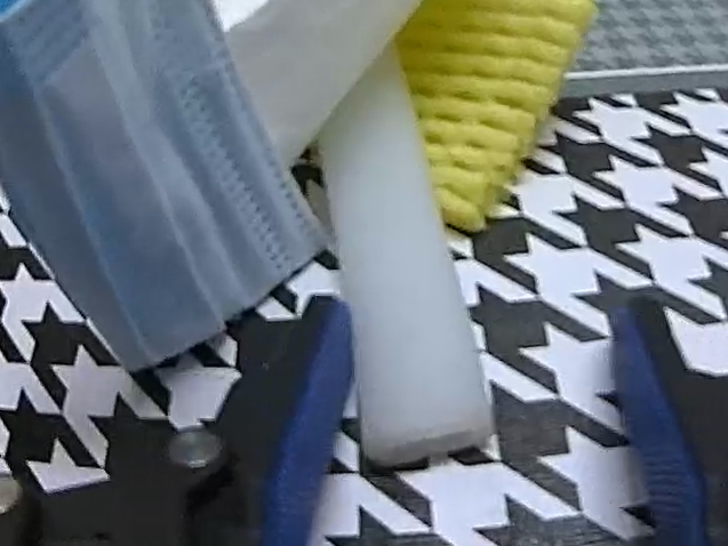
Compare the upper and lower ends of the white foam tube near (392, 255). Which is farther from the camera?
The upper end.
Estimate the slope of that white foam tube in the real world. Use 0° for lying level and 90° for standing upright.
12°.
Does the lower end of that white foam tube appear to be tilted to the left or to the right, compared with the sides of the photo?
To the right.
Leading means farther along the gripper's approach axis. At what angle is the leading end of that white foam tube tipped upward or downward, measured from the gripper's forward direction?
39° upward.
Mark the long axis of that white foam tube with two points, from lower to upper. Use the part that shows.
(439, 456) and (352, 53)
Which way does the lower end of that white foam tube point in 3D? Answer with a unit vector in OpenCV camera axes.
(0.16, 0.88, -0.44)
